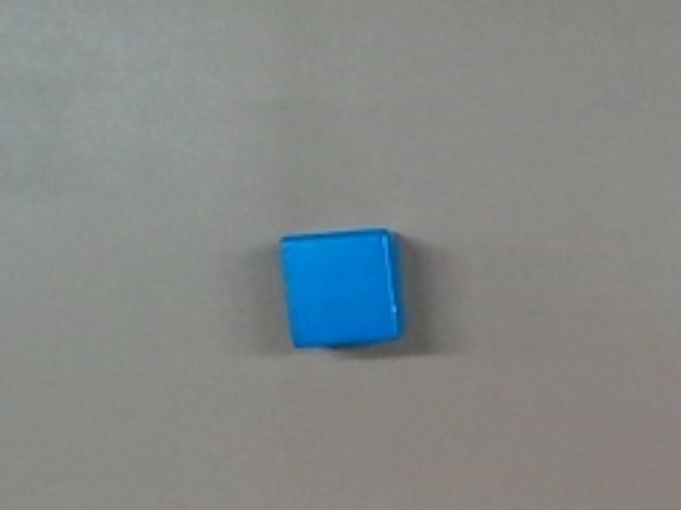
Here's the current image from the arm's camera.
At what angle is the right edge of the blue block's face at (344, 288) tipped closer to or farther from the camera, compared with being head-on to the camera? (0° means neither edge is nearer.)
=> 11° closer
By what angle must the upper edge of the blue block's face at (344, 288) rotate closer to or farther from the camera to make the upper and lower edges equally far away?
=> turn it 8° farther from the camera
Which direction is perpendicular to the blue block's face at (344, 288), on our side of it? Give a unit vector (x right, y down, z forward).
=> x=-0.19, y=0.10, z=-0.98
